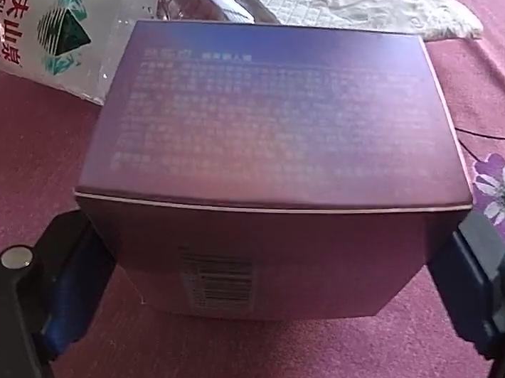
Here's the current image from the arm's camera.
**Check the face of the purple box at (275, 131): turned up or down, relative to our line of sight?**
up

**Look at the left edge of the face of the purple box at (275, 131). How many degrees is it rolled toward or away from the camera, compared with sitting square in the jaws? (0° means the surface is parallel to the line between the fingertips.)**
3° toward the camera

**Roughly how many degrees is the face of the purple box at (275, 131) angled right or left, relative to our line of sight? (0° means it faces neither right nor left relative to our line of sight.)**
5° right

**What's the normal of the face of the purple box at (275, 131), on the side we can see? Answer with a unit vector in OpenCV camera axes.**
x=0.03, y=-0.51, z=-0.86

